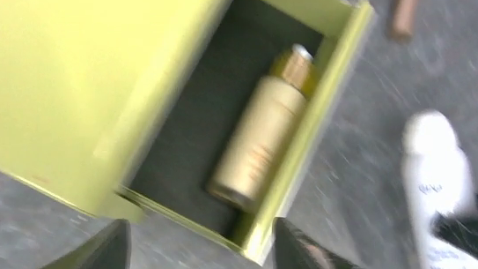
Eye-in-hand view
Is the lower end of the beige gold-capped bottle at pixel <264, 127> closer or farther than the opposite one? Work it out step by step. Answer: Ends: lower <225, 200>; upper <306, 48>
Axis, upper to lower (right, down, forward): x=-0.46, y=0.84, z=-0.30
Result: Closer.
